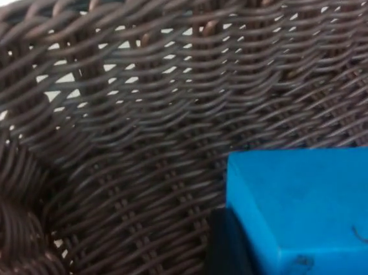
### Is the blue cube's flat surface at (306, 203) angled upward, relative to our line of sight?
Yes

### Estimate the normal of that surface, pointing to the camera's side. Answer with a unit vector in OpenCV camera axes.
(-0.07, -0.88, -0.47)

